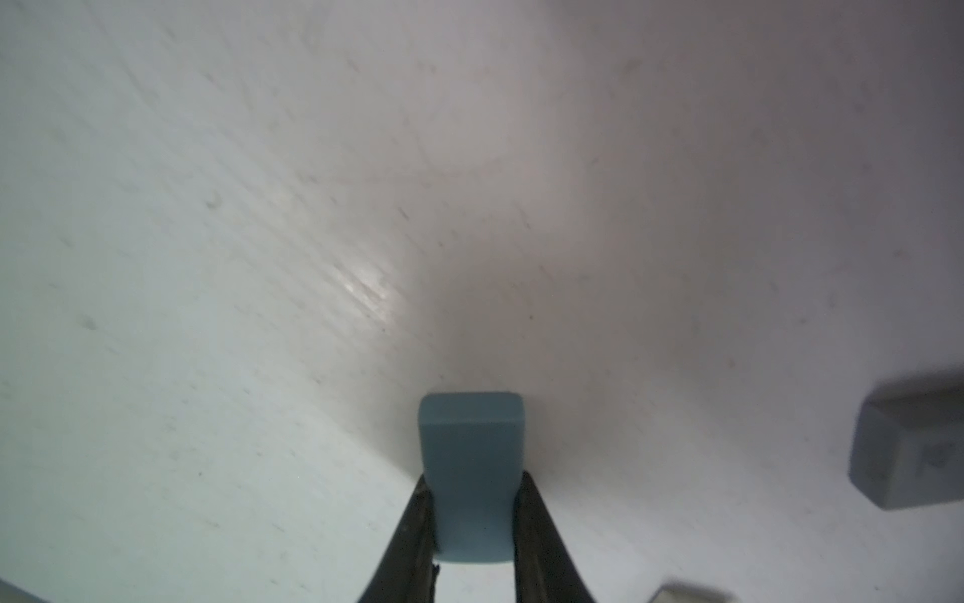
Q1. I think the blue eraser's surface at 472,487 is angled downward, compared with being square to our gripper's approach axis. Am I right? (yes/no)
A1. No.

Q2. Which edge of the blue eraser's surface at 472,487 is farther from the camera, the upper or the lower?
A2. Lower.

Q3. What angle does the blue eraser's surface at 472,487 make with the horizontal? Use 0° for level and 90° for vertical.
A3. 5°.

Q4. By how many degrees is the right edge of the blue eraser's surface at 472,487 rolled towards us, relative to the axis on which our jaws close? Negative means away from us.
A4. 0

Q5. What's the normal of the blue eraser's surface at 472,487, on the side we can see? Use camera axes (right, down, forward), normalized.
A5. x=0.02, y=0.32, z=-0.95

